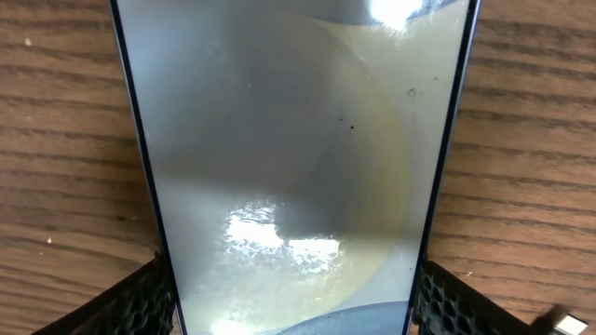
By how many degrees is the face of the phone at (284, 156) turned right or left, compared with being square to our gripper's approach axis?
0°
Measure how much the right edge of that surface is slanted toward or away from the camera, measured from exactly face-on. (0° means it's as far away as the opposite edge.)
3° toward the camera
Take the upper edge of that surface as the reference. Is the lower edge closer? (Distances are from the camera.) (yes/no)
No
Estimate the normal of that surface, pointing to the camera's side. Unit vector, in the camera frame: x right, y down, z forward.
(-0.01, 0.35, -0.94)
